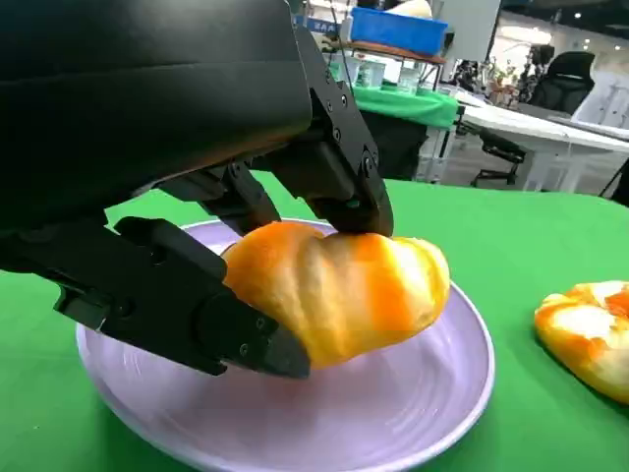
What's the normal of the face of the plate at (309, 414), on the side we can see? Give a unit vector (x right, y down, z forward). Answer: [0.13, -0.90, -0.41]
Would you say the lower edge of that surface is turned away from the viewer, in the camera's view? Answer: Nope.
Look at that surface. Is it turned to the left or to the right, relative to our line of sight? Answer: To the right.
